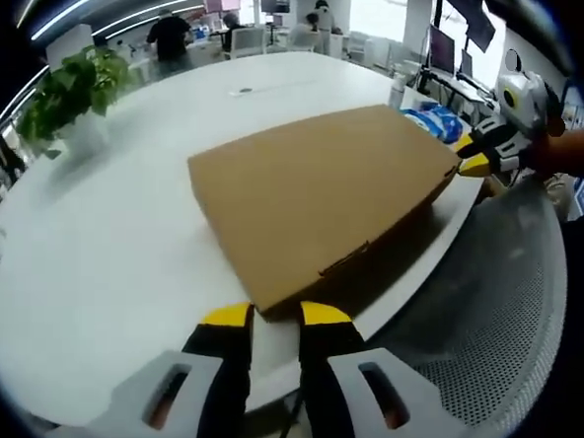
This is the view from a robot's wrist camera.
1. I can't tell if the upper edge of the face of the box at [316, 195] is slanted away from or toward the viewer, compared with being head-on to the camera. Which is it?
Away.
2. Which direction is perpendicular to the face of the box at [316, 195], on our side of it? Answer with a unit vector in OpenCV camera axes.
[0.06, -0.55, -0.83]
